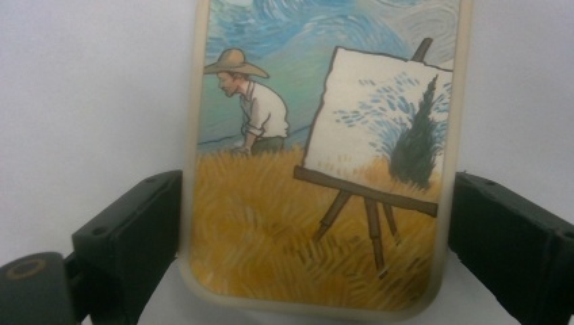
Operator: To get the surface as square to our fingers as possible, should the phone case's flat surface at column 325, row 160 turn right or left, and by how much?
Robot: Turn it right by 1°
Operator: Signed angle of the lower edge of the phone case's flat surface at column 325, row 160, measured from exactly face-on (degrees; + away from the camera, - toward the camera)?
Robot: 2
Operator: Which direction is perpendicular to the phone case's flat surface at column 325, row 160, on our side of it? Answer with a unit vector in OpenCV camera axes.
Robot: [-0.01, 0.04, -1.00]
